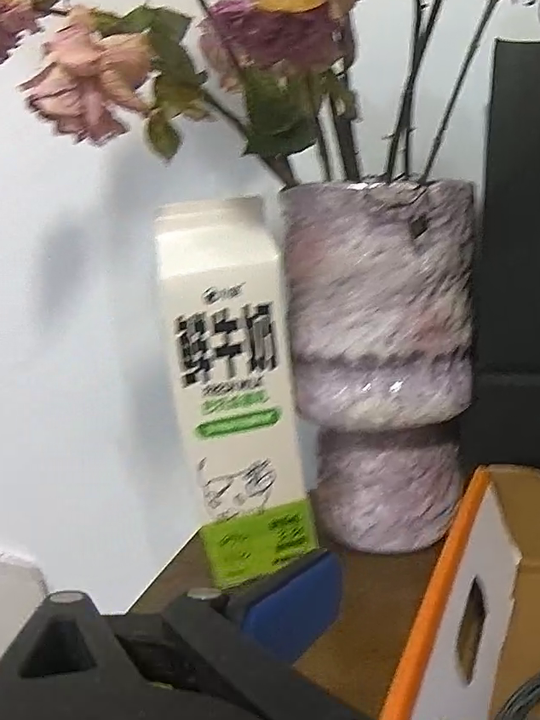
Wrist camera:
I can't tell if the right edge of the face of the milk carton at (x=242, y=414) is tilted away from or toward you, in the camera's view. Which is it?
away
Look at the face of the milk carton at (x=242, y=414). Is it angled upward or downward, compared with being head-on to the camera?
down
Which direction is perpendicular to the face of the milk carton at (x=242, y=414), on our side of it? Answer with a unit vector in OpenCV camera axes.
x=0.19, y=0.20, z=-0.96
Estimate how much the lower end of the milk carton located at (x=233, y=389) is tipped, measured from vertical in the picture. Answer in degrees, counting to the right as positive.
7
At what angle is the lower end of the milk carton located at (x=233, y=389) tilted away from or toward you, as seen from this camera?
away by 14 degrees
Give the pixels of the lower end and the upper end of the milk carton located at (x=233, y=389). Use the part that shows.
(x=266, y=578) and (x=218, y=198)
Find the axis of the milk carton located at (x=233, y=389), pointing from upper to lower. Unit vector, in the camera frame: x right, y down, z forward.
x=0.11, y=0.98, z=0.19
